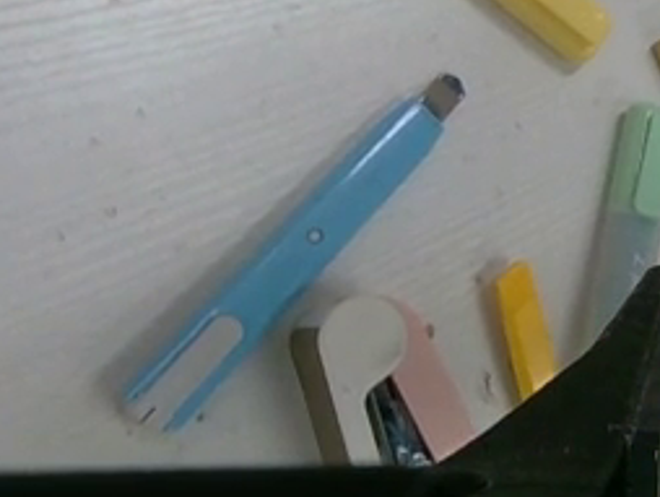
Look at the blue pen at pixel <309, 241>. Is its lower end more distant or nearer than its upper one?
Nearer.
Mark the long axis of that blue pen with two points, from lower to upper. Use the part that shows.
<142, 424> and <456, 79>
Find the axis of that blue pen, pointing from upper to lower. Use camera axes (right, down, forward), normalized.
(-0.61, 0.74, -0.30)
